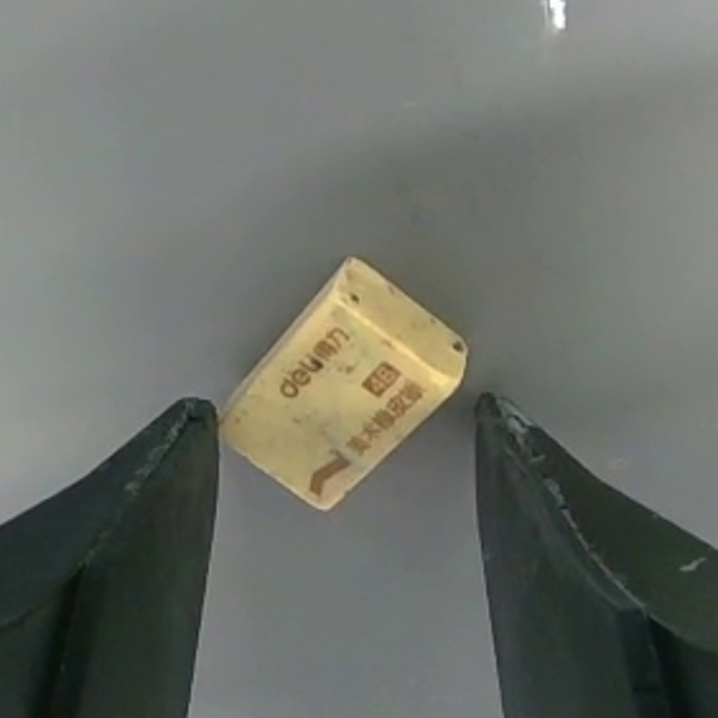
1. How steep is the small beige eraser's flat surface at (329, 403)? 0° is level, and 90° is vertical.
3°
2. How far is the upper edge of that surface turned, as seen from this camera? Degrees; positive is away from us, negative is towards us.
-34
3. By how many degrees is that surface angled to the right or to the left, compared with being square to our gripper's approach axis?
11° to the left
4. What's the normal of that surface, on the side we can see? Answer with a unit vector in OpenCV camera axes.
[-0.18, 0.51, -0.84]
